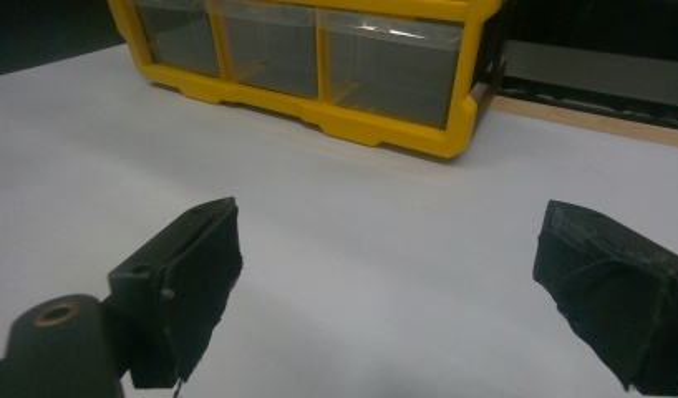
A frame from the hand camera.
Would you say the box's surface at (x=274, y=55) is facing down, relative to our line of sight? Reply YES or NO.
YES
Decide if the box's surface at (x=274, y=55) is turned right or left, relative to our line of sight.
Left
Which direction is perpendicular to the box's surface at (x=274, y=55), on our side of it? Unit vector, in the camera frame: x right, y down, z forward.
[-0.51, 0.56, -0.65]
